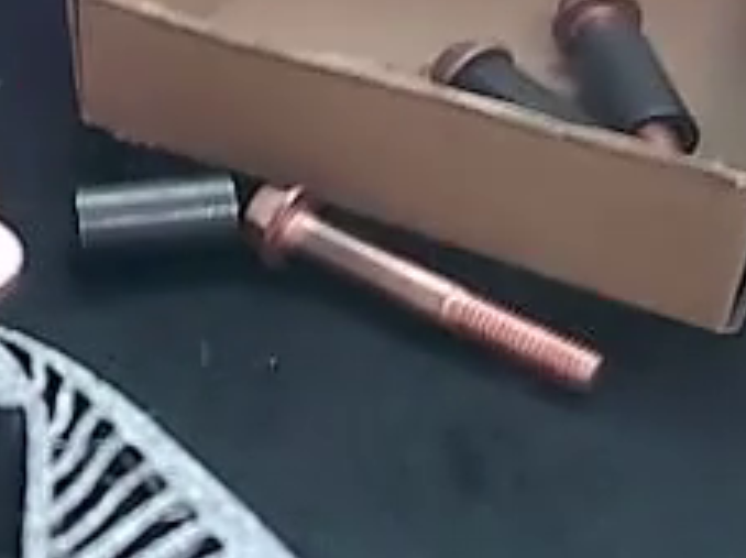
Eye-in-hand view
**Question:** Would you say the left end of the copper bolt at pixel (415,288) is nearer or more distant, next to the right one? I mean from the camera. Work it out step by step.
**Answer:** Ends: left (248,206); right (595,377)
Axis, right to left (right, down, forward): (-0.86, -0.44, 0.26)
Result: More distant.

